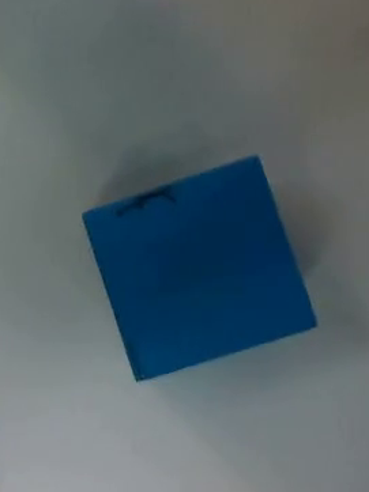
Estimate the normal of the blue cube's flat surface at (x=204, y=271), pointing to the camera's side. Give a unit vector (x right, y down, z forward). (0.11, -0.04, -0.99)
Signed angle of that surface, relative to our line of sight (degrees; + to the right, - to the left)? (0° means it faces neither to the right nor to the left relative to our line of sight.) 8
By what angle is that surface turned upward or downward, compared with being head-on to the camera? Up by 1 degree
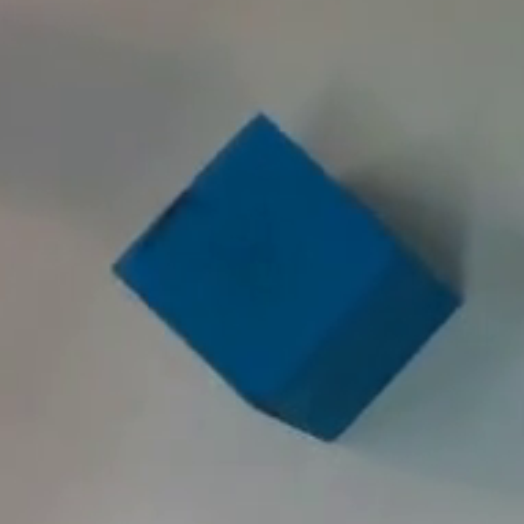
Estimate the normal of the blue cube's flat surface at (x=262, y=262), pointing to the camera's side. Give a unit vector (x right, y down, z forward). (-0.35, -0.26, -0.90)
